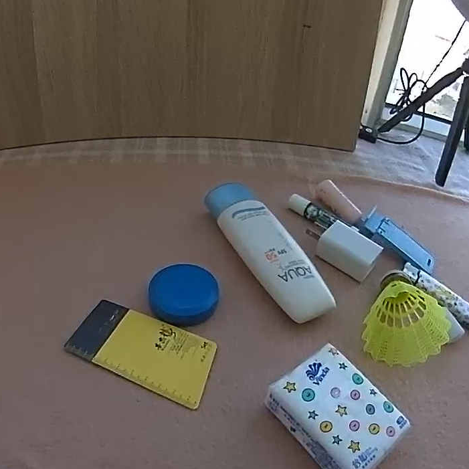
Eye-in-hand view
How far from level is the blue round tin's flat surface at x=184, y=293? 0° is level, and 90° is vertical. 1 degree
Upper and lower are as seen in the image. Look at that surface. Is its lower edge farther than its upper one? Nope
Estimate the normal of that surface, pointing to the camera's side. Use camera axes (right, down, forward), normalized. (0.11, -0.75, -0.66)
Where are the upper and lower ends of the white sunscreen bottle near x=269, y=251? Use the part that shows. x=216, y=185 and x=319, y=318
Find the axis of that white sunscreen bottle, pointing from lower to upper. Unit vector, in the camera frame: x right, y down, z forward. (-0.48, -0.65, 0.59)
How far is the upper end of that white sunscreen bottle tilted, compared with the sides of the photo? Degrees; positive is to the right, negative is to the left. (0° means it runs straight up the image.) -38
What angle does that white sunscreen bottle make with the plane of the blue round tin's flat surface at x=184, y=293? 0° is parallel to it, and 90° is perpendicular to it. 2 degrees
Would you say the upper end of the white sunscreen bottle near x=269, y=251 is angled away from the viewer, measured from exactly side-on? Yep
